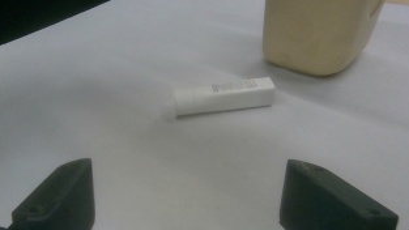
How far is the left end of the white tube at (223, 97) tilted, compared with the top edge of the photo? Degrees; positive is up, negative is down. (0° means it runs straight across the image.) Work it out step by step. Ends: left (174, 104); right (275, 90)
Result: -8
